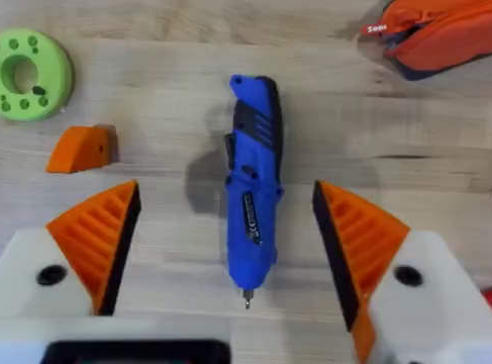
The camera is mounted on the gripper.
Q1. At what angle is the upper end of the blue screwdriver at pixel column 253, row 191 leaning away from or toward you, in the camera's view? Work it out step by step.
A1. Ends: upper column 259, row 75; lower column 246, row 308
Axis, lower to upper (right, down, forward): x=0.05, y=-1.00, z=-0.07
Result: toward by 6°

